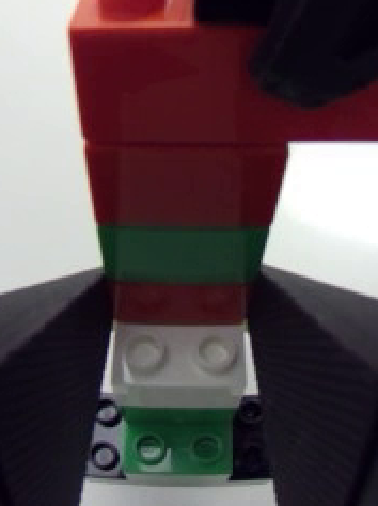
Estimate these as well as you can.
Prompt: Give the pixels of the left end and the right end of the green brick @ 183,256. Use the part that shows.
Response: 98,253 and 268,257

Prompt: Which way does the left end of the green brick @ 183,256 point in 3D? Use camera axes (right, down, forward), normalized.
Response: [-1.00, -0.02, -0.09]

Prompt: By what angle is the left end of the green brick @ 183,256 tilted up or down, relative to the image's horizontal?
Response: up by 1 deg

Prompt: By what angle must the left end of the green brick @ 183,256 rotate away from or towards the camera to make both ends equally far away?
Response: turn it away from the camera by 5 deg

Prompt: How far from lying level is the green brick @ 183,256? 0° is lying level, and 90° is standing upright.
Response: 16 deg

